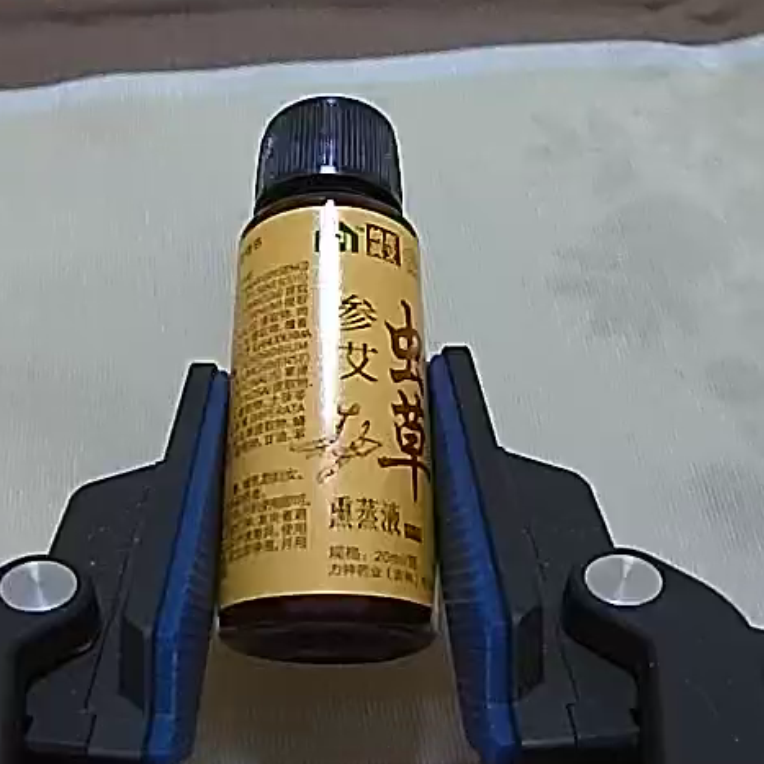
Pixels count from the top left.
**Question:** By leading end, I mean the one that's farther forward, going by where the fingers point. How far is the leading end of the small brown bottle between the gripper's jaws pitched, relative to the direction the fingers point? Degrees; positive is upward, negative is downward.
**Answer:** 32

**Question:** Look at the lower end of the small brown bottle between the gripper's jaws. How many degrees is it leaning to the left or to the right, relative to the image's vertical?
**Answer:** right by 1 deg

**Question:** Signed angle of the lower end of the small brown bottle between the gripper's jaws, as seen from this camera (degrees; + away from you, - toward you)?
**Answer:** -32

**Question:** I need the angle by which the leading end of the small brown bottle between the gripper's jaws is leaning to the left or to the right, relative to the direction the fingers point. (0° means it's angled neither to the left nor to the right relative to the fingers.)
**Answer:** left by 1 deg

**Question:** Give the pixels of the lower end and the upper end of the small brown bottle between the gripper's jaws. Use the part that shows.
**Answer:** column 335, row 663 and column 321, row 97

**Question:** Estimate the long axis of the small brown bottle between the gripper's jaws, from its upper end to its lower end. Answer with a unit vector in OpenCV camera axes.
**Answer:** (0.05, 0.87, -0.49)

